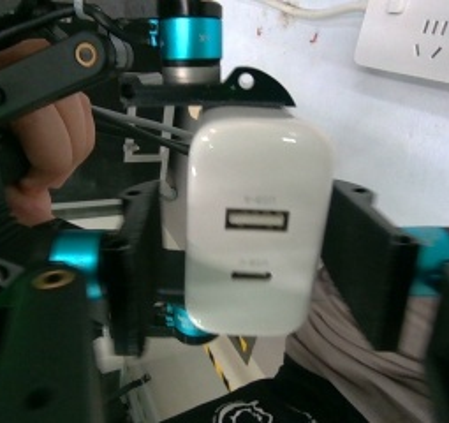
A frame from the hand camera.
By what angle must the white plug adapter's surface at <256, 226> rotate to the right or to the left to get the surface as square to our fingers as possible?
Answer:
Turn it 1° right
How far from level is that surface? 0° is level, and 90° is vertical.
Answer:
59°
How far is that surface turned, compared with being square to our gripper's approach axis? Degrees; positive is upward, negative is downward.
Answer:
0
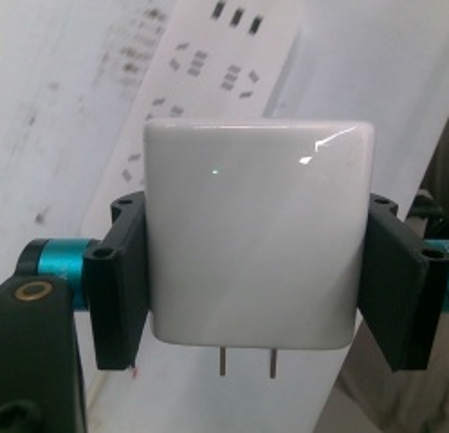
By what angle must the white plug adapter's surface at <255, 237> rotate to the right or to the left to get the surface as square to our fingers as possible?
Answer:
Turn it 4° right
